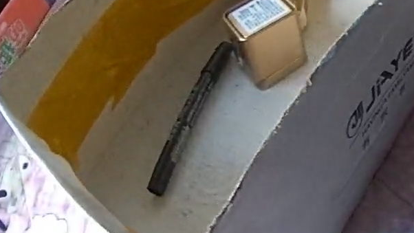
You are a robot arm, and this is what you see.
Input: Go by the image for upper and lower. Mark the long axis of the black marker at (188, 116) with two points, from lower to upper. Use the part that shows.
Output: (154, 195) and (229, 41)
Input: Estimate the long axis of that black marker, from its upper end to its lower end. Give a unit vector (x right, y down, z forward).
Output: x=-0.40, y=0.79, z=-0.46
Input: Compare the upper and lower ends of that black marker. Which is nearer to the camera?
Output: Lower.
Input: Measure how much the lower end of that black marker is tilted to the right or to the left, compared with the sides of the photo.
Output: Left by 26 deg.
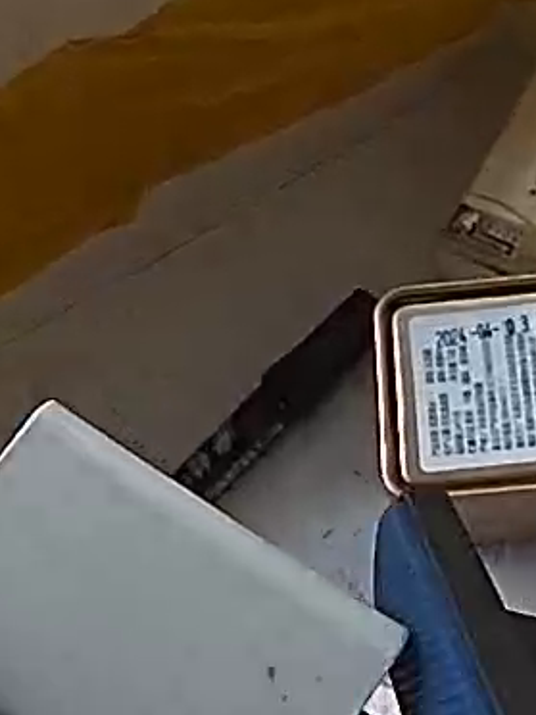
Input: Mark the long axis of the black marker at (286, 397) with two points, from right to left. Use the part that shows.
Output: (382, 301) and (189, 492)
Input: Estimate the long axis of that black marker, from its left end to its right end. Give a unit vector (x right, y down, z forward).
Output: x=0.70, y=-0.69, z=0.16
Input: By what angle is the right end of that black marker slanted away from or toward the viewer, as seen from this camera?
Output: Away by 9 deg.
